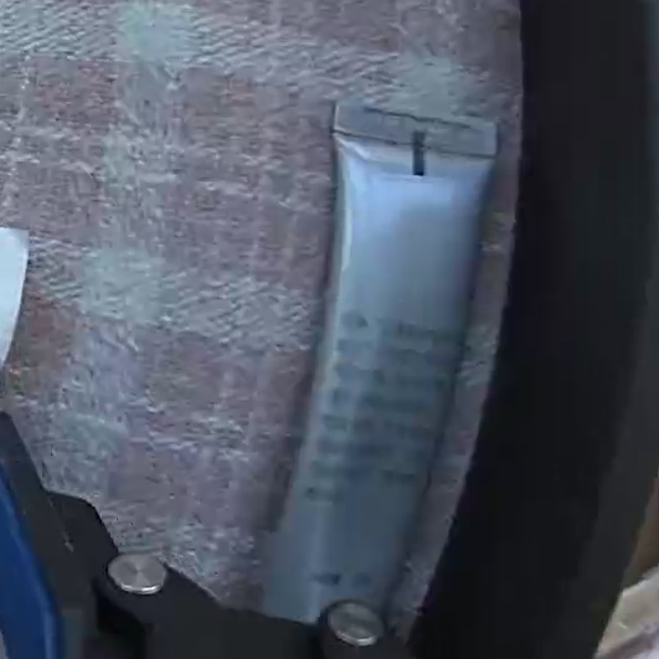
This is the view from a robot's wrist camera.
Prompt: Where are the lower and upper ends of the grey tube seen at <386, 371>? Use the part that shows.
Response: <314, 625> and <415, 109>

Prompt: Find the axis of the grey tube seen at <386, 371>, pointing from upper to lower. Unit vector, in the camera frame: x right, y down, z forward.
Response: x=-0.17, y=0.98, z=-0.02

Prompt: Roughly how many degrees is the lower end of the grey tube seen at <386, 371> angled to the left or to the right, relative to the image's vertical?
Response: 11 deg left

